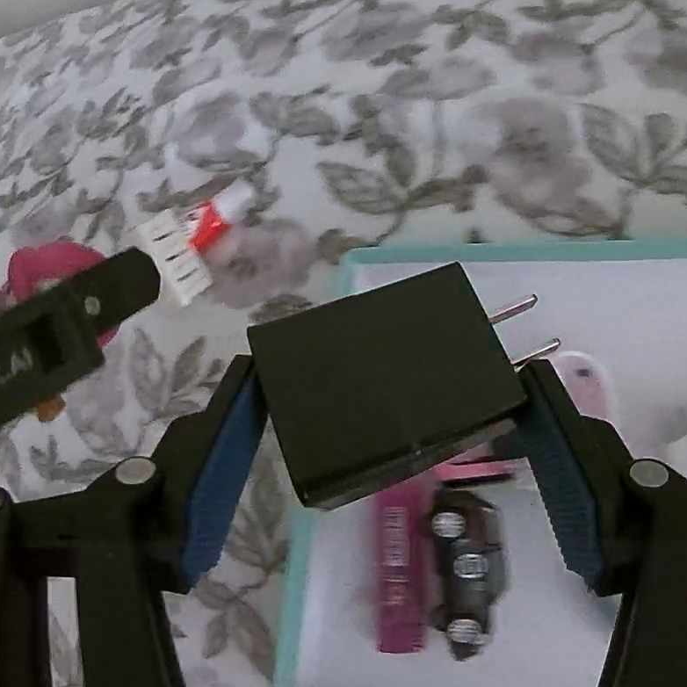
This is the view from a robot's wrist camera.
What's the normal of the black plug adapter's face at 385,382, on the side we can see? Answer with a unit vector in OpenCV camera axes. [-0.13, -0.33, -0.94]
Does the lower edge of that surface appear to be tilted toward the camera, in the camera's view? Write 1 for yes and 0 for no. 1
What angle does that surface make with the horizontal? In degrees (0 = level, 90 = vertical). 12°
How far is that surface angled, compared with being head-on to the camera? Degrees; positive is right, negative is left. -4
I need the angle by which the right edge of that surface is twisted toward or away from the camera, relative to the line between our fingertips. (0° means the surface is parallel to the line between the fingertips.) 4° toward the camera
